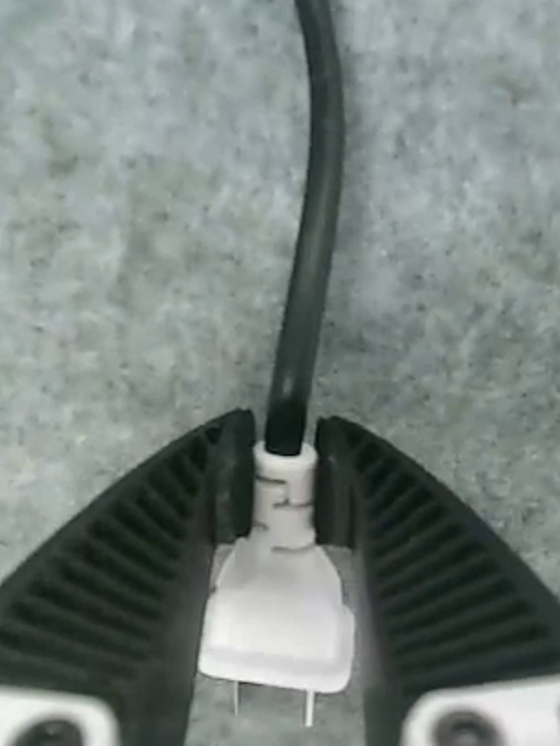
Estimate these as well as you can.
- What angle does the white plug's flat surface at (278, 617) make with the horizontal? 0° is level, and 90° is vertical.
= 23 deg.
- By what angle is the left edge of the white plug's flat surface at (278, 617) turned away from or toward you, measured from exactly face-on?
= Toward me by 1 deg.
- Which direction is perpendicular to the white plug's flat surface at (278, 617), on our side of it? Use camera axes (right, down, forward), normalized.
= x=0.01, y=-0.06, z=-1.00
